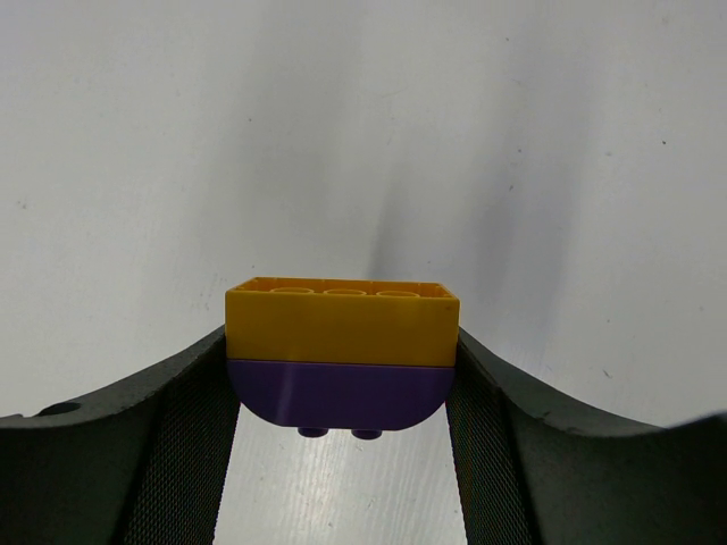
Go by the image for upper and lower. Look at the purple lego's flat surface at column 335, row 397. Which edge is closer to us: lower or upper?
upper
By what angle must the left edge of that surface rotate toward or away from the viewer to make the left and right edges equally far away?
turn it 5° toward the viewer
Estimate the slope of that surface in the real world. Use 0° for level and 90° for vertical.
19°
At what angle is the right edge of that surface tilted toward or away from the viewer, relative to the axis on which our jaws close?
1° toward
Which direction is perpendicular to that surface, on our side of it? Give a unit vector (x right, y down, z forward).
x=-0.02, y=0.23, z=-0.97
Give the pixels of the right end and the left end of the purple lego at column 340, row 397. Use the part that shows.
column 454, row 401 and column 224, row 393
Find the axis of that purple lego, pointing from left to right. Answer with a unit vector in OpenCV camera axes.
x=1.00, y=0.03, z=-0.01
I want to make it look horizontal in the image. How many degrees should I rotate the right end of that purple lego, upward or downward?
turn it 2° up
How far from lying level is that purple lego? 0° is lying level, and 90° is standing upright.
5°
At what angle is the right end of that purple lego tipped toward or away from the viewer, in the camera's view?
3° toward
